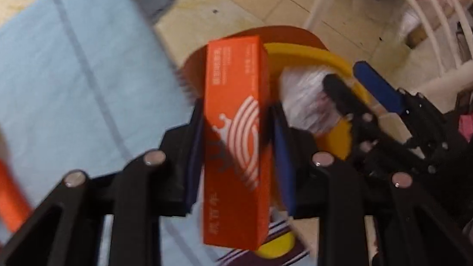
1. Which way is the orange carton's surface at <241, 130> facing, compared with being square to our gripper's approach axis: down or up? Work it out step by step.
Normal (right, down, forward): [-0.25, -0.04, -0.97]
Fingers: [0.00, -0.56, 0.83]
Result: up
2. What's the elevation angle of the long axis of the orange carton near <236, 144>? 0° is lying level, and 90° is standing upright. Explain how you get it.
Ends: upper <235, 36>; lower <237, 250>
Axis, lower to upper (right, down, forward): [-0.01, -1.00, 0.02]
Up: [0.06, -0.15, -0.99]
Result: 7 degrees
